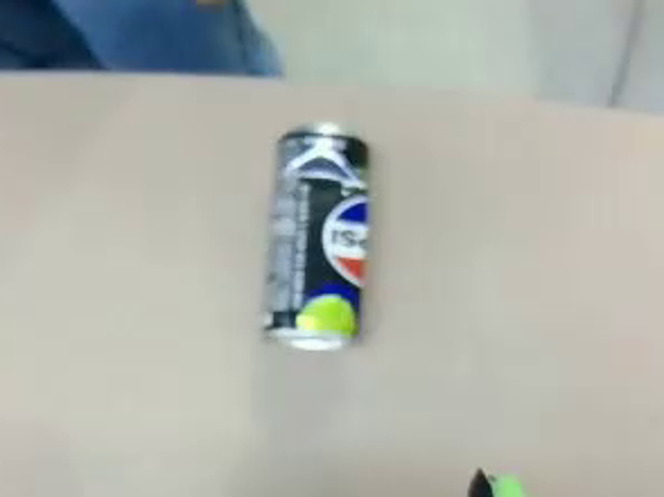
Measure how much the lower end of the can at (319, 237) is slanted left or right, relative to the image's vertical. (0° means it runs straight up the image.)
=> 4 degrees left
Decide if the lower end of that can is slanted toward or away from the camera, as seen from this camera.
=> toward
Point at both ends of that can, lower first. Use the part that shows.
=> (311, 349) and (327, 124)
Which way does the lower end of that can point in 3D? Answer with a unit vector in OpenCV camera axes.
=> (-0.07, 0.97, -0.23)
